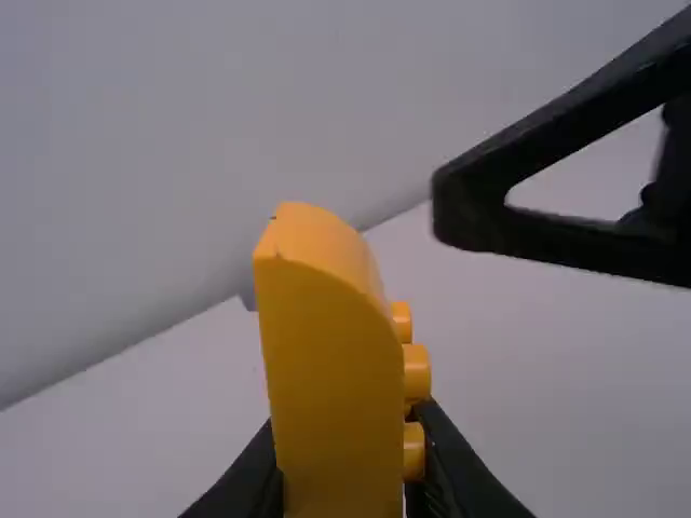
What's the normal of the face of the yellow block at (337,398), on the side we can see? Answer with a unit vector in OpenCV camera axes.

[0.03, 0.29, -0.96]

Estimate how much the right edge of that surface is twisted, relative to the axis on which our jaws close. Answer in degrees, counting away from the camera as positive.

3

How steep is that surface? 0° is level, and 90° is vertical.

62 degrees

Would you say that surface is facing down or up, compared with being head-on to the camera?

down

